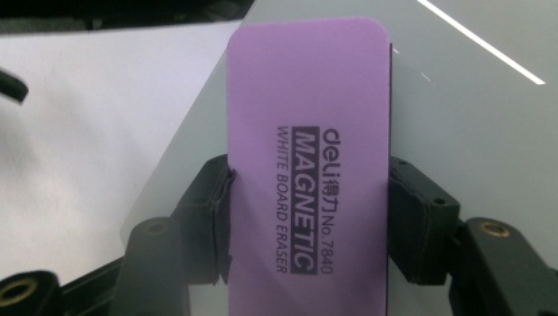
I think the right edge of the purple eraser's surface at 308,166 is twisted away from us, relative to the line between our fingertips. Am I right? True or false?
False.
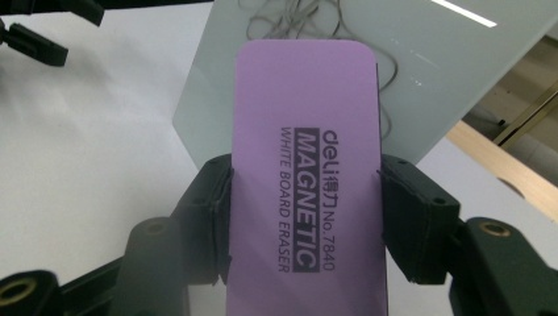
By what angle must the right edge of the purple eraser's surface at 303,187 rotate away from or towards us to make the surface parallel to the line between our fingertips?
Turn it away from us by 3°.
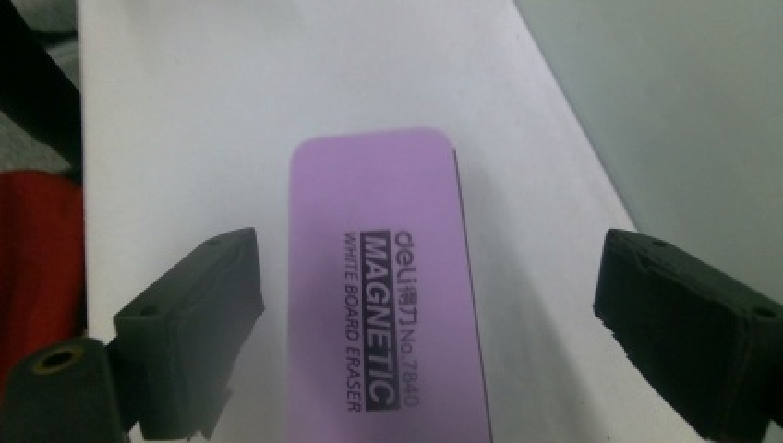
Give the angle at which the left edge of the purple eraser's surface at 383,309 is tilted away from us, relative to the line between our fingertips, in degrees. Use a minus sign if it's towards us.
4
